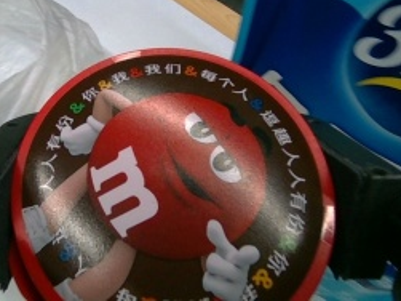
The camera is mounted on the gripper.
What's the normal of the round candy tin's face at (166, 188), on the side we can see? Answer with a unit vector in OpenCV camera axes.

(0.15, -0.28, -0.95)

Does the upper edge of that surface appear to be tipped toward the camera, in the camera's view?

Nope.

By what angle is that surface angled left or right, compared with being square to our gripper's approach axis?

3° left.

